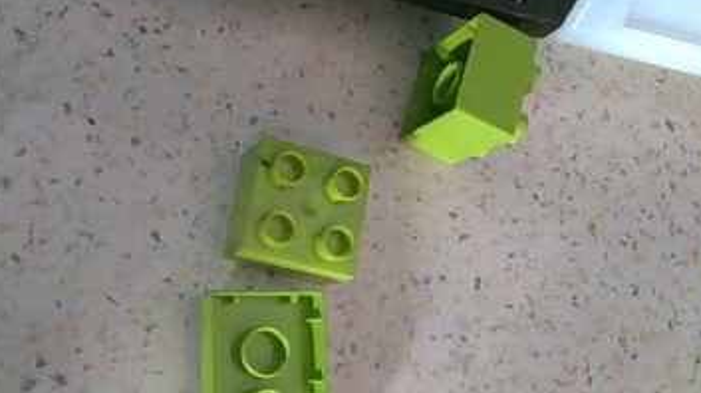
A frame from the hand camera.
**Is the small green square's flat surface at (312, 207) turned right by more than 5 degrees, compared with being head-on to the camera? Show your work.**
Normal (right, down, forward): (0.36, -0.16, -0.92)
Result: Yes.

